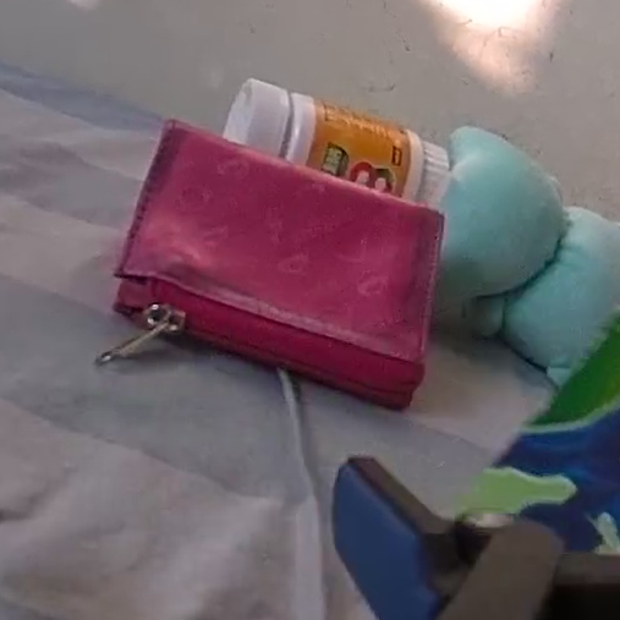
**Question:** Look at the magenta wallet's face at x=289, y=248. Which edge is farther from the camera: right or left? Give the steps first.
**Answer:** Normal (right, down, forward): (0.28, -0.40, -0.87)
Result: the right edge

